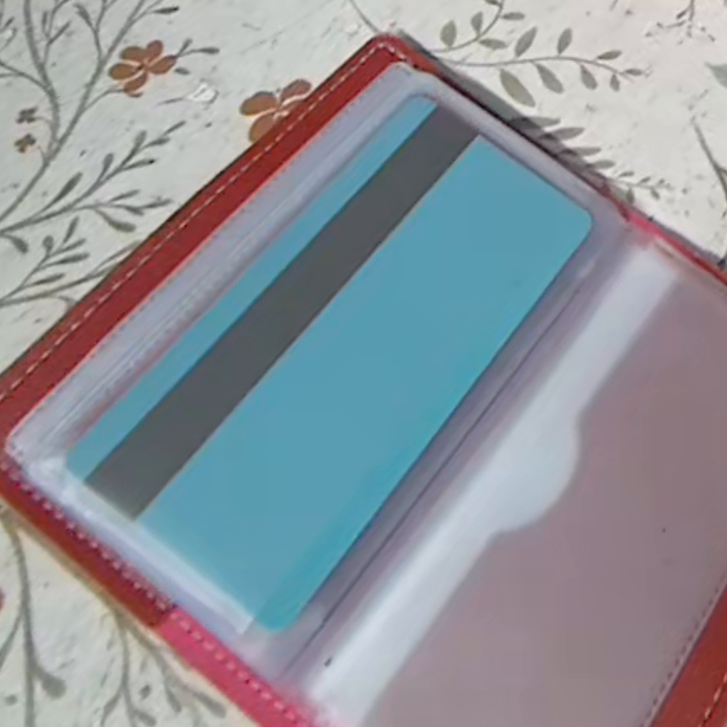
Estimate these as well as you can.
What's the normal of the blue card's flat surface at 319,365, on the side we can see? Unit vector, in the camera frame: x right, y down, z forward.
[-0.14, -0.30, -0.94]
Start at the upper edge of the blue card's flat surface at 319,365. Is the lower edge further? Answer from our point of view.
no
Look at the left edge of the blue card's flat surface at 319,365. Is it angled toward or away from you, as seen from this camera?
away from me
